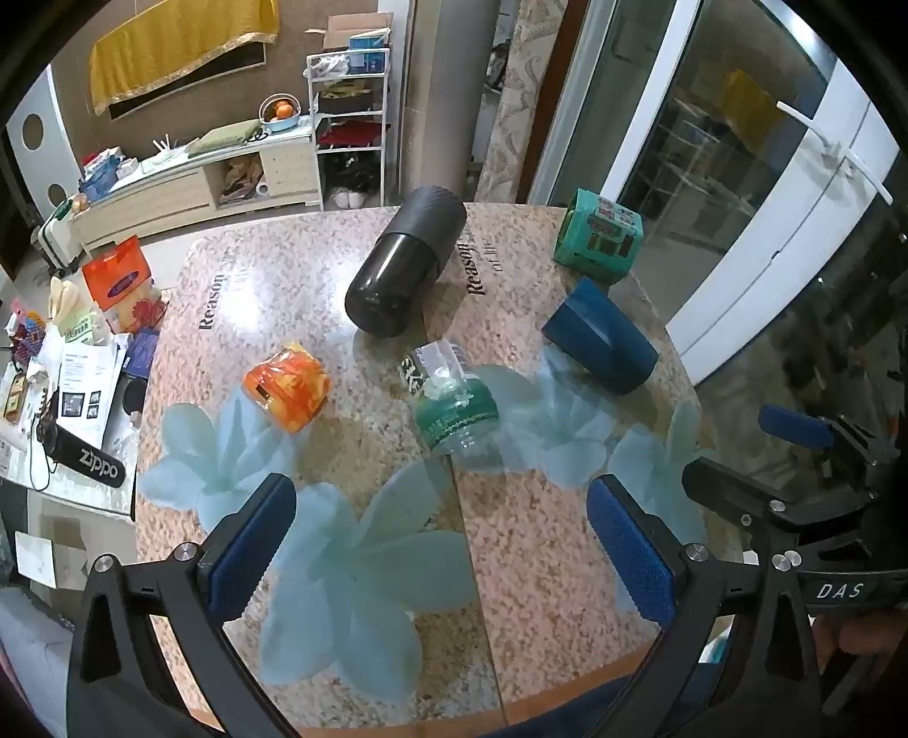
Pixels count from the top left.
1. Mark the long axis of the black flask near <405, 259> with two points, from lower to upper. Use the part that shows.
<365, 332> and <448, 189>
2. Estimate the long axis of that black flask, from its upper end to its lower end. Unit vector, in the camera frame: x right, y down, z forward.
(-0.34, 0.87, -0.36)
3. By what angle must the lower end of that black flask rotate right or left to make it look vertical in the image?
turn it 30° right
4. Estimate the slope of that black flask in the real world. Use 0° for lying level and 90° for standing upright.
9°
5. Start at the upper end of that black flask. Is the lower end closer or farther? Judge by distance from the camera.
closer
